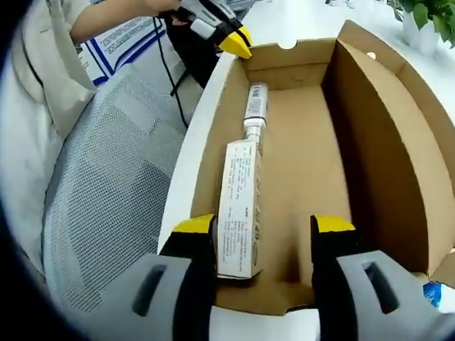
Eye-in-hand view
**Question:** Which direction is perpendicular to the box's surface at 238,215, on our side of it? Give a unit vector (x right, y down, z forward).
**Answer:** [-0.33, -0.44, -0.84]

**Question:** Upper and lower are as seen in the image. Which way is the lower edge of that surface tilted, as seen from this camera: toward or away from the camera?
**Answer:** Toward.

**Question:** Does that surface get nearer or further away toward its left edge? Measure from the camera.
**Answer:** Further away.

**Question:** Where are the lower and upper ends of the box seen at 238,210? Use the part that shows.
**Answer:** 236,278 and 243,140

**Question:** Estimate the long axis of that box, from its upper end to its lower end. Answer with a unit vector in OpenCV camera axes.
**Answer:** [-0.11, 0.90, -0.42]

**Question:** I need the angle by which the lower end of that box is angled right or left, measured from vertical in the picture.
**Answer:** 3 deg left.

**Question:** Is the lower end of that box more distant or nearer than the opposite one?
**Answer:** Nearer.

